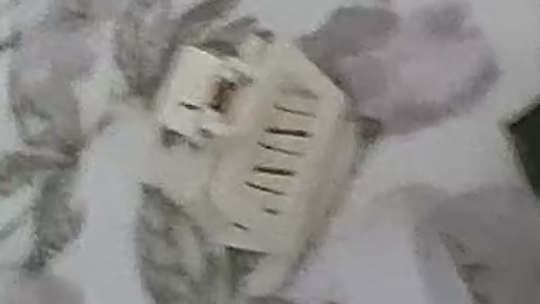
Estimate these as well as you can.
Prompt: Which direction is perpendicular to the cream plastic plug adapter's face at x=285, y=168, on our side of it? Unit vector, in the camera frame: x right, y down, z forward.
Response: x=0.64, y=0.00, z=-0.77

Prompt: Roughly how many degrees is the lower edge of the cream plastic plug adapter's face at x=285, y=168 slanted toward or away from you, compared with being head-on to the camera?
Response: 0°.

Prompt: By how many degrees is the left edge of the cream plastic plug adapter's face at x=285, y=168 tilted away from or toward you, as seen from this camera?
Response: Toward by 41°.

